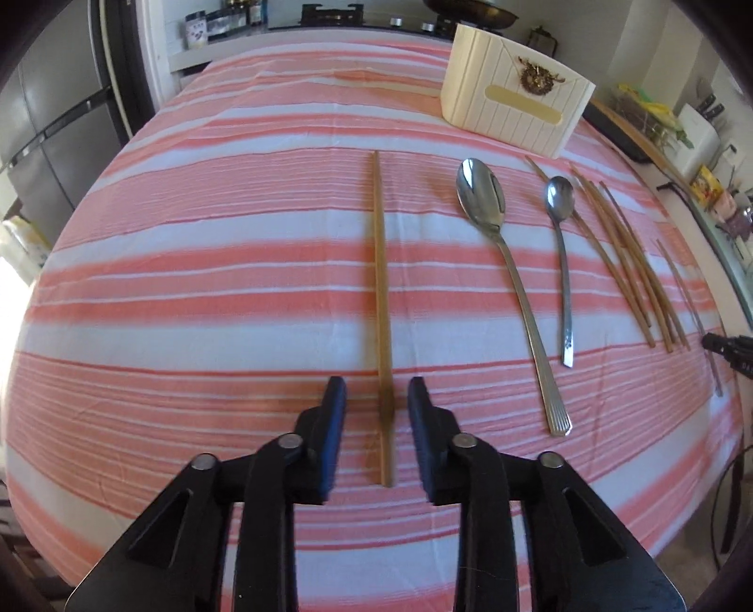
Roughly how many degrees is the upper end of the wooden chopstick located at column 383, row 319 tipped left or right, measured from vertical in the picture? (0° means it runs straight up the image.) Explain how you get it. Ends: upper column 376, row 151; lower column 388, row 486
Result: left by 2 degrees
